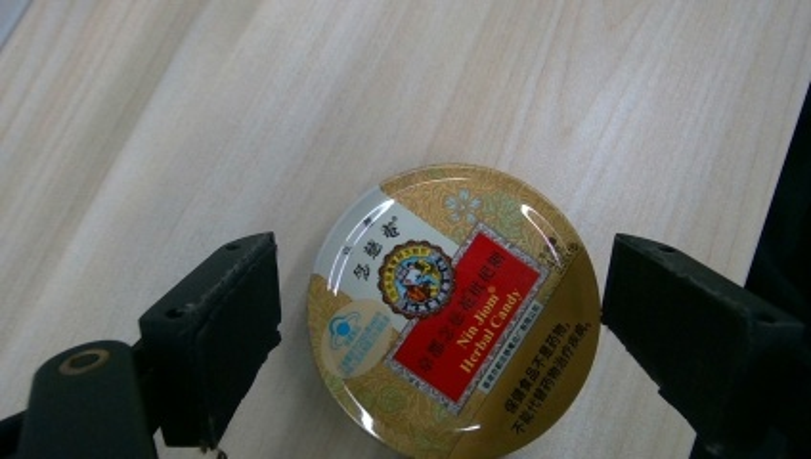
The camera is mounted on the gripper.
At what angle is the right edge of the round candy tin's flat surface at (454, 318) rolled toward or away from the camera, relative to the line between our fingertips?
Away from the camera by 3 deg.

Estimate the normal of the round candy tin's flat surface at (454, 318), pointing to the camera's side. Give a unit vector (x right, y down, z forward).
(0.05, -0.12, -0.99)

